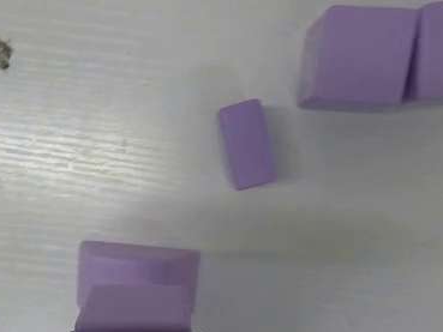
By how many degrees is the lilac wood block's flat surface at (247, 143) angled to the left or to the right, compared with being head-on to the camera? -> To the right by 6°.
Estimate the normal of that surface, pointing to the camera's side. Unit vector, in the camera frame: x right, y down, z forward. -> x=0.06, y=0.01, z=-1.00
